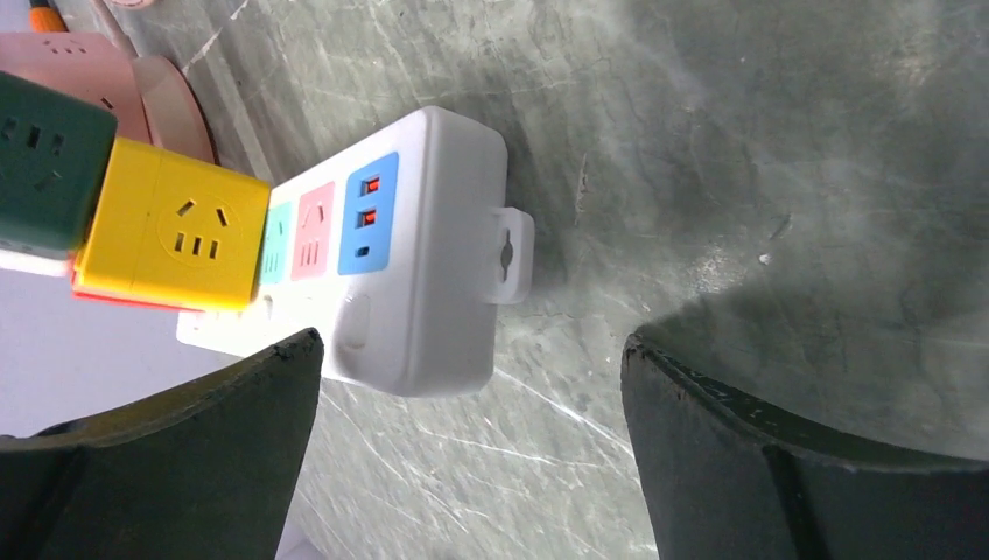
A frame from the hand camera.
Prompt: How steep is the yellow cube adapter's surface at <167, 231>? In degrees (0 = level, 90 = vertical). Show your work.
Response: Normal (right, down, forward): [0.67, 0.00, -0.74]
Up: [-0.68, 0.37, -0.63]
Result: 89 degrees.

